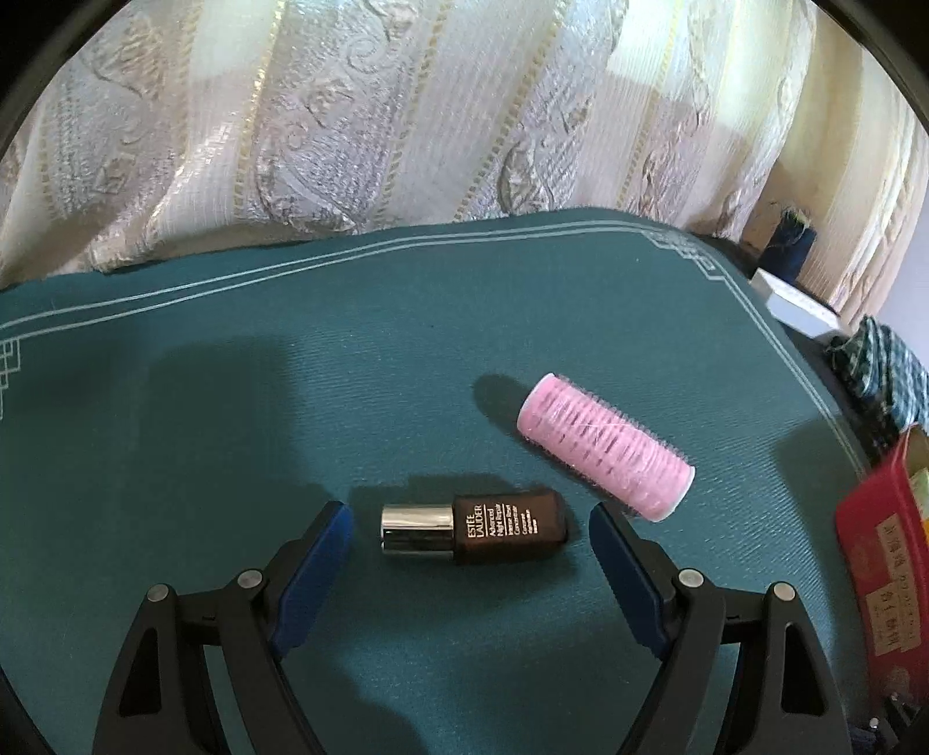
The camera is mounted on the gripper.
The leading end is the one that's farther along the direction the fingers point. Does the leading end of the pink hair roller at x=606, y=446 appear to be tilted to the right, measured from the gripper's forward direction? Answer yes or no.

No

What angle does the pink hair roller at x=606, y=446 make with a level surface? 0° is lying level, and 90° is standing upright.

1°

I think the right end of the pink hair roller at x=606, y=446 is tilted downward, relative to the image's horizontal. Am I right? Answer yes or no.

Yes

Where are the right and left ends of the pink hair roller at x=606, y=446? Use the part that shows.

x=681, y=501 and x=529, y=392

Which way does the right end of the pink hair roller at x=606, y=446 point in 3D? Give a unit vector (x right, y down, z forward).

x=0.76, y=0.53, z=-0.37

